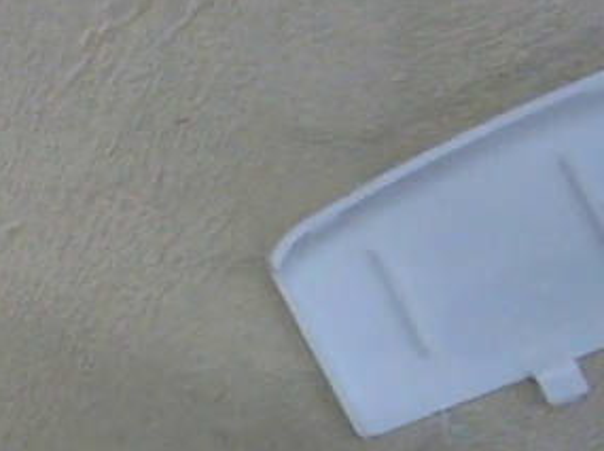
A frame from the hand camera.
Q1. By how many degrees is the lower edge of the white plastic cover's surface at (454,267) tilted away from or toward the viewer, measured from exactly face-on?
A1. away from the viewer by 7 degrees

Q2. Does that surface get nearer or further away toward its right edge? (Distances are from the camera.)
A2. further away

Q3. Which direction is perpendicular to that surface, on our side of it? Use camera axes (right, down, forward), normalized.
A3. x=0.22, y=0.07, z=-0.97

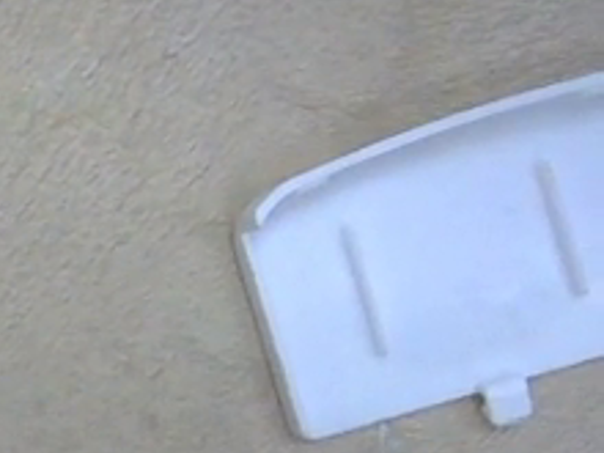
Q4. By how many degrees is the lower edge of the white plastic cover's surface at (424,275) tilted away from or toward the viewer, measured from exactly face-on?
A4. 0 degrees

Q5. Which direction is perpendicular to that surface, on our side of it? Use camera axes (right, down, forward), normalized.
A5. x=0.45, y=-0.04, z=-0.89

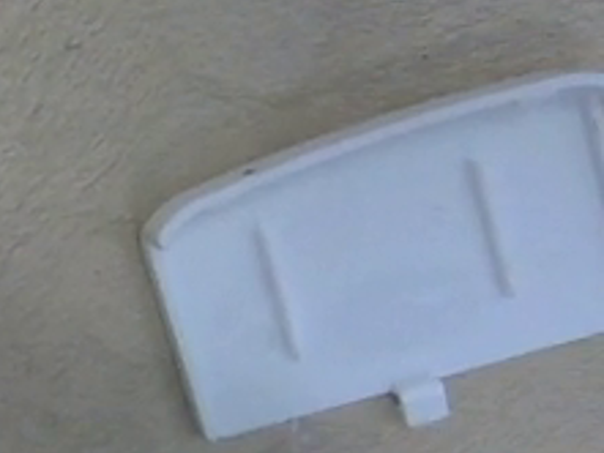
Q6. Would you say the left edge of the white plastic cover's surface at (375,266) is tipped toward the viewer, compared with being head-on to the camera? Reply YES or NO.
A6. YES

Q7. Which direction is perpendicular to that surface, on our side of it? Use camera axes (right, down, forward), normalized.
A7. x=0.43, y=0.27, z=-0.86

